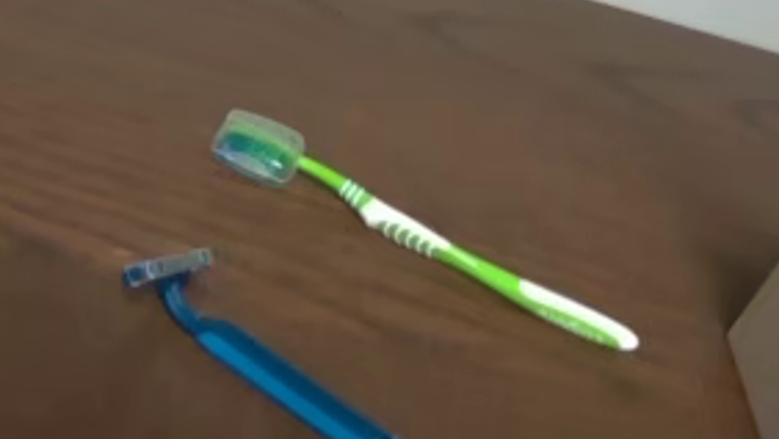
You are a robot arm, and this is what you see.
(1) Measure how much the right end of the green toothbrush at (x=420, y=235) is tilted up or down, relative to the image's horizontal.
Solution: 29° down
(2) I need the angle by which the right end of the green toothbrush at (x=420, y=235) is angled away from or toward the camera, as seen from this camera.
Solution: 6° toward
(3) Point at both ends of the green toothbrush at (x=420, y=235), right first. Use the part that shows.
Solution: (x=633, y=354) and (x=223, y=124)
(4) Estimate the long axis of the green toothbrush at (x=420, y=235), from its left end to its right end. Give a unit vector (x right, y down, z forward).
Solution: x=0.87, y=0.48, z=-0.14
